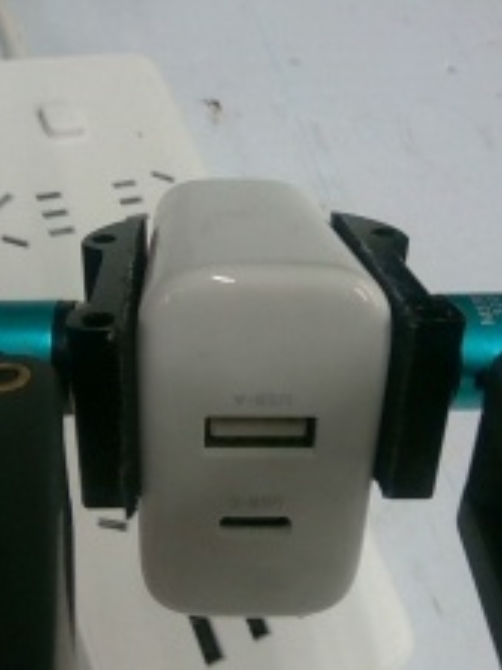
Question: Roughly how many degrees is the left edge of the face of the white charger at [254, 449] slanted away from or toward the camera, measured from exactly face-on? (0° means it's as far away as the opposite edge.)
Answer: 6° toward the camera

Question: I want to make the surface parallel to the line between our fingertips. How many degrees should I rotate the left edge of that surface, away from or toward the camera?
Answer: turn it 1° toward the camera

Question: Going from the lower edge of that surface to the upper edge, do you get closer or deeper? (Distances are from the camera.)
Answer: closer

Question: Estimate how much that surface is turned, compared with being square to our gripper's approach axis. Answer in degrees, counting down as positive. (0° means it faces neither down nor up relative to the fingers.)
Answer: 2

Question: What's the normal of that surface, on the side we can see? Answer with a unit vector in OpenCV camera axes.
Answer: (0.09, 0.37, -0.93)

